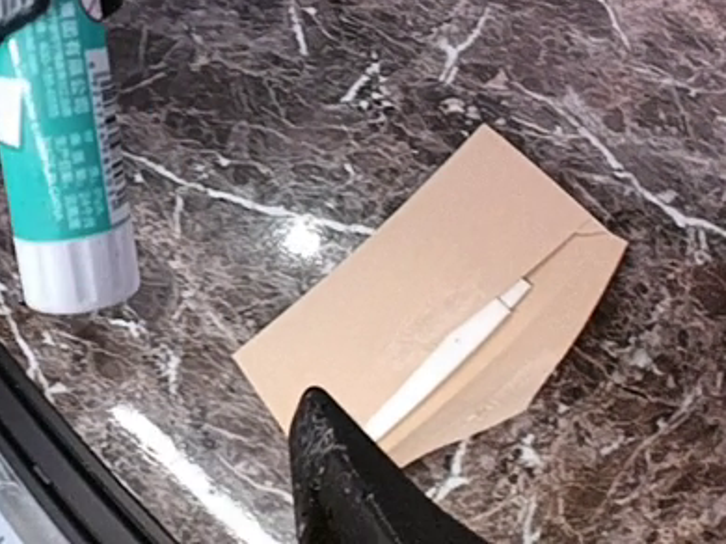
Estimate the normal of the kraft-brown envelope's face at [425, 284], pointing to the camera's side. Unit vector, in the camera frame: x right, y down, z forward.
(-0.19, -0.27, -0.95)
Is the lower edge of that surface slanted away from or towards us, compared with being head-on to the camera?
towards
